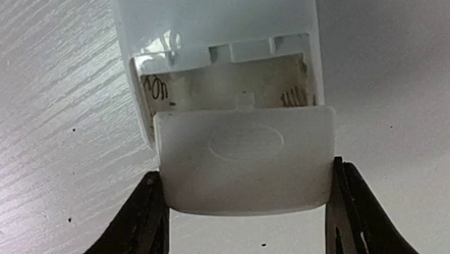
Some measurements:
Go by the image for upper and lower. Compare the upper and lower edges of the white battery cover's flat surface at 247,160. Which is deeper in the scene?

the lower edge

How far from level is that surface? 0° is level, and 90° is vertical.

17°

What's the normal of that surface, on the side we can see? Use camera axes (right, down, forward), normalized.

[-0.04, 0.23, -0.97]

